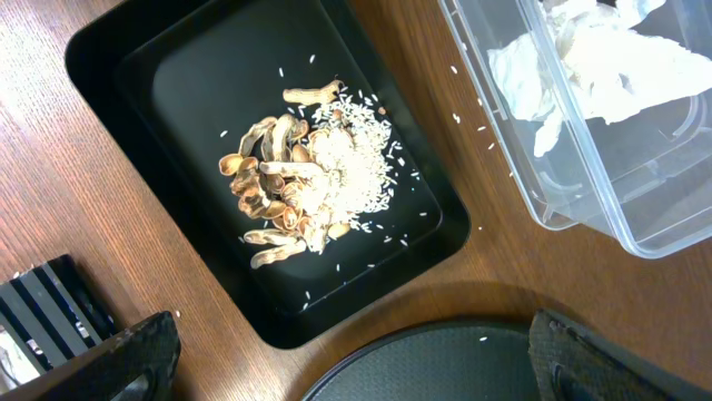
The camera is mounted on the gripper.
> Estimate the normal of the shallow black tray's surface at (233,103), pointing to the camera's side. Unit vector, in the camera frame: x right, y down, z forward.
x=0.05, y=0.15, z=-0.99
